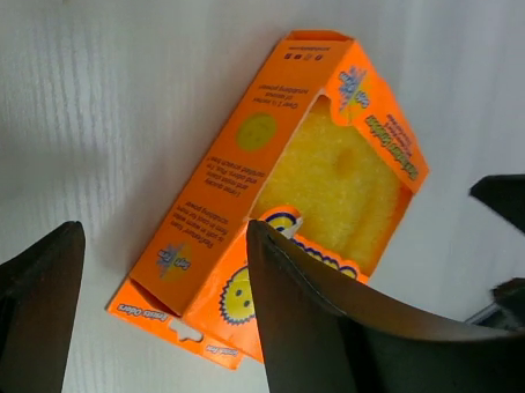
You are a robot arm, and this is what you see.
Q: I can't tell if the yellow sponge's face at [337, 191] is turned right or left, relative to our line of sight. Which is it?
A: right
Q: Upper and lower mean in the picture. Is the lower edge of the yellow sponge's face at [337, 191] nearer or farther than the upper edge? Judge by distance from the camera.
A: farther
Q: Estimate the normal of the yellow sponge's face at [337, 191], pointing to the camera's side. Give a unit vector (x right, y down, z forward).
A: [0.68, 0.26, -0.68]
